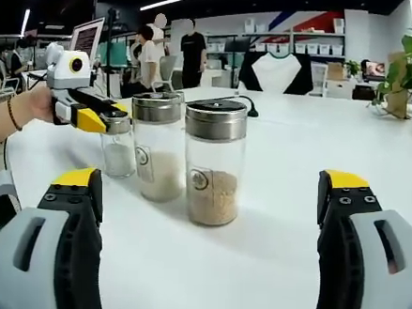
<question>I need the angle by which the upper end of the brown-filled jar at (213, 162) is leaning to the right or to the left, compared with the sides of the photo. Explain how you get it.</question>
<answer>Ends: upper (216, 97); lower (210, 226)
Result: 3 degrees right</answer>
